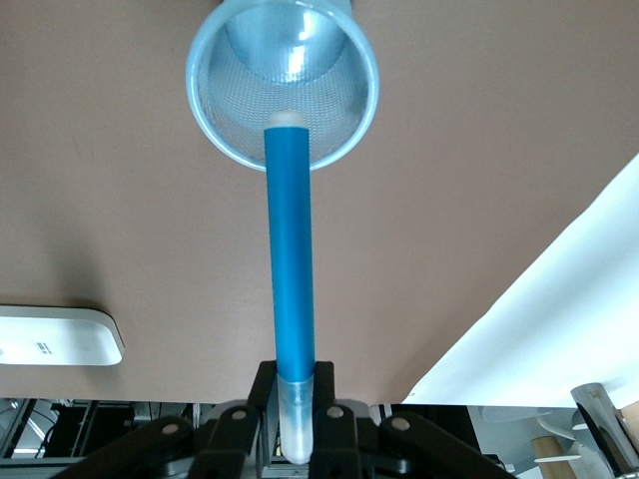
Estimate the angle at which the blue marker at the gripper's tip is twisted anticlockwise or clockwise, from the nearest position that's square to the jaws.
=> 0°.
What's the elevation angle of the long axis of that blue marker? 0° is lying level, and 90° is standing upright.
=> 34°.
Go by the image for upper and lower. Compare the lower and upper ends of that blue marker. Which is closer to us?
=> Upper.
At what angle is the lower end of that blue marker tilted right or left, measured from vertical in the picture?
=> 2° right.
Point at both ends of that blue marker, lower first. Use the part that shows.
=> <298, 463> and <287, 112>
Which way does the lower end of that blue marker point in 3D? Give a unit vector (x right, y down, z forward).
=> [0.01, 0.98, 0.21]
